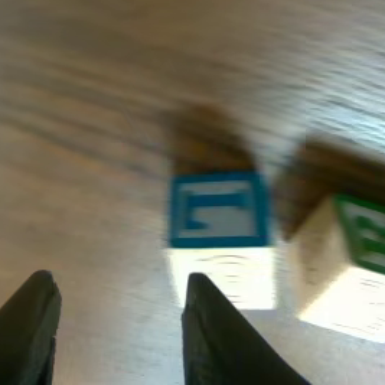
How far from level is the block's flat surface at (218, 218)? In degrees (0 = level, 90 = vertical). 82 degrees
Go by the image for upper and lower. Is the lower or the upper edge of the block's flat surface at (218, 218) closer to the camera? lower
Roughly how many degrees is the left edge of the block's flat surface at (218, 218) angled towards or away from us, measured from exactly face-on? away by 7 degrees
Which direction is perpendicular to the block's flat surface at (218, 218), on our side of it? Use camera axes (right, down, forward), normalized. [-0.14, -0.61, -0.78]
